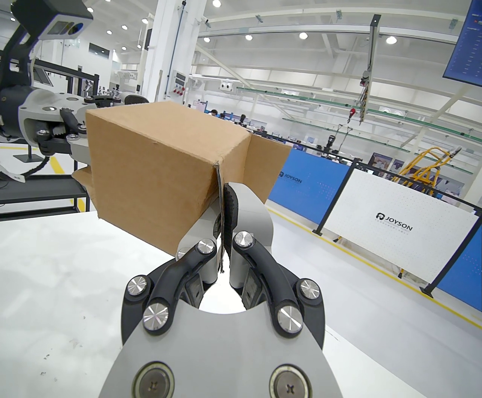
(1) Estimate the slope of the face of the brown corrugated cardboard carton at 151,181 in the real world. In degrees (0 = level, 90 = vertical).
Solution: 77°
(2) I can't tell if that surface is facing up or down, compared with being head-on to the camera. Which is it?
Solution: down
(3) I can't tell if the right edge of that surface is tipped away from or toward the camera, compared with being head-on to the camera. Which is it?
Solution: toward the camera
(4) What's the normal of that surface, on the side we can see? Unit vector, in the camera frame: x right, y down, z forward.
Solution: x=-0.26, y=0.47, z=-0.84
